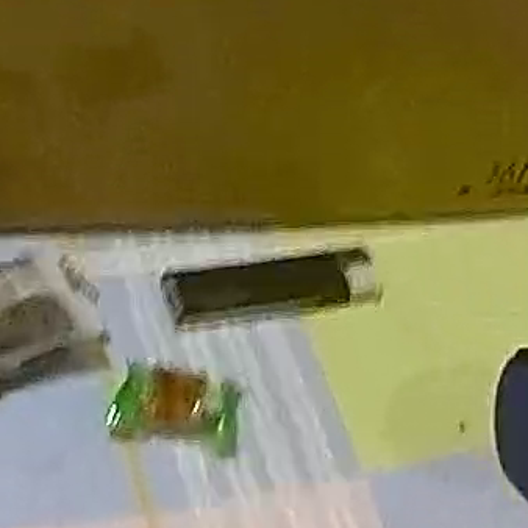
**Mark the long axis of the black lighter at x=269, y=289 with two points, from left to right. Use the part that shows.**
x=162, y=301 and x=377, y=275

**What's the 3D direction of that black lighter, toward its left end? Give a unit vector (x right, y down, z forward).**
(-0.93, 0.10, -0.36)

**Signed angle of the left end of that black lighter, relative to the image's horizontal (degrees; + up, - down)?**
-7

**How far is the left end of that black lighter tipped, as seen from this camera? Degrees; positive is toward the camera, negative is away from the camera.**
21

